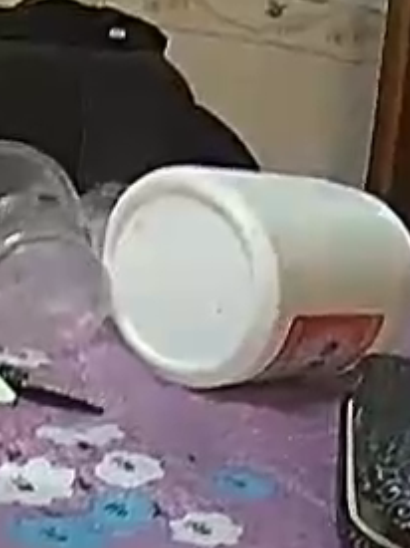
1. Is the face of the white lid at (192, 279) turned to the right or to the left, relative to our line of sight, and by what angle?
Left by 39°
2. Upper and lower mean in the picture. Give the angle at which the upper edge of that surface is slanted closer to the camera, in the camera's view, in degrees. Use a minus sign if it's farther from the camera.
3
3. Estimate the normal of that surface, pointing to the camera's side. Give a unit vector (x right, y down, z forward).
x=-0.62, y=0.03, z=-0.79
